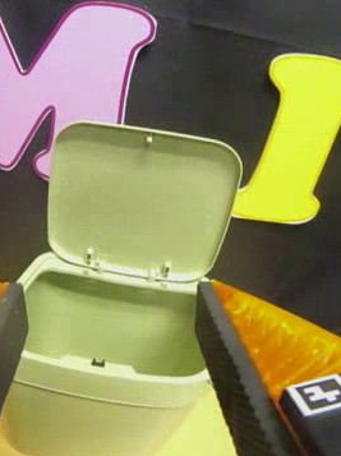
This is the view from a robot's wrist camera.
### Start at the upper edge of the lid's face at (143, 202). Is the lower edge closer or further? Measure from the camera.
Further.

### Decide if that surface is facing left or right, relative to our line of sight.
Left.

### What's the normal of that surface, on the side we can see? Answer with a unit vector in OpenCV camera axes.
[-0.08, 0.51, -0.85]

